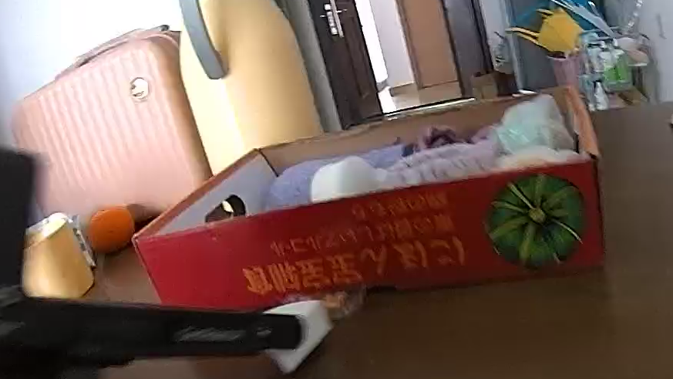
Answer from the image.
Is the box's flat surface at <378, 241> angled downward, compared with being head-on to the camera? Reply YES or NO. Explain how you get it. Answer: Normal (right, down, forward): [-0.29, 0.38, -0.87]
Result: YES
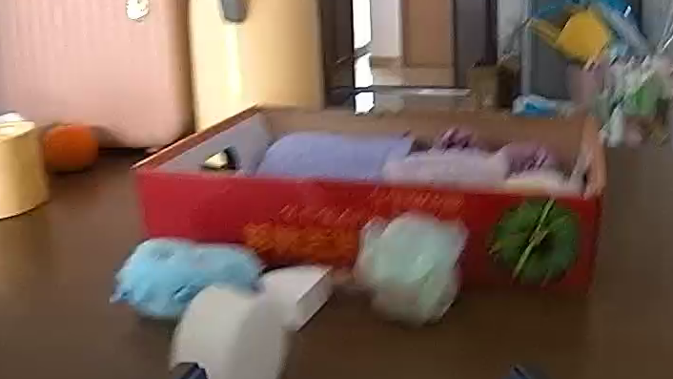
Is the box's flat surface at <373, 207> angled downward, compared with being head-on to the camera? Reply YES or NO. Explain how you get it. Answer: Normal (right, down, forward): [-0.30, 0.32, -0.90]
Result: YES
